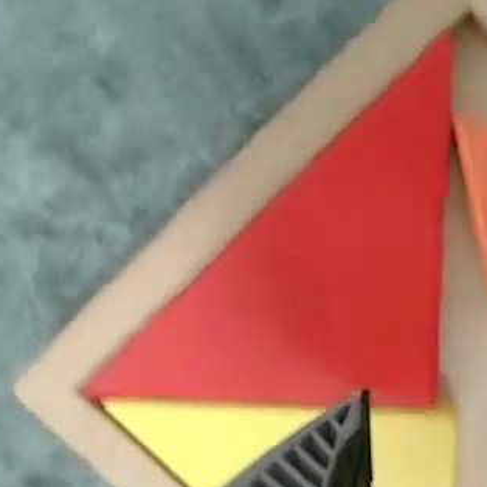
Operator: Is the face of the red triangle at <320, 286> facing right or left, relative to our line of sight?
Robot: left
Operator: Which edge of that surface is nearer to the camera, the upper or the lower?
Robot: upper
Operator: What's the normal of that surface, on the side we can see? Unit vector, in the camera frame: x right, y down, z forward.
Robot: x=-0.31, y=0.18, z=-0.93
